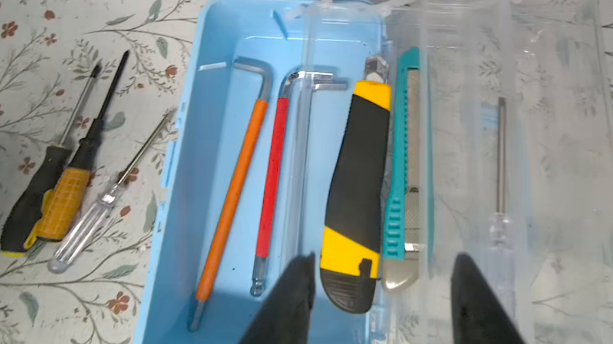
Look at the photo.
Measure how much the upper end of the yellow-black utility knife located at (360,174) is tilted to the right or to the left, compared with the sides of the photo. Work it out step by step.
Ends: upper (376,56); lower (341,313)
Result: Right by 8 degrees
